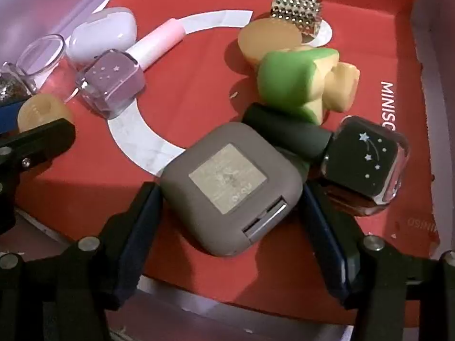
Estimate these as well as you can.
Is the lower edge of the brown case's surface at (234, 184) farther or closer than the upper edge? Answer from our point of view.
Closer.
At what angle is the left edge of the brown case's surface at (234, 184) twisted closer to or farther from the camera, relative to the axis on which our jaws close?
5 deg farther from the camera.
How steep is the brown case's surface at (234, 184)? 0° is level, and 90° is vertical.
3 deg.
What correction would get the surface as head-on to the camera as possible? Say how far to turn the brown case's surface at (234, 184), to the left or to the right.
Turn it 4 deg to the right.
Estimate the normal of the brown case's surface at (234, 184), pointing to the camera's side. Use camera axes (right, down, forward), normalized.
(-0.08, -0.46, -0.89)
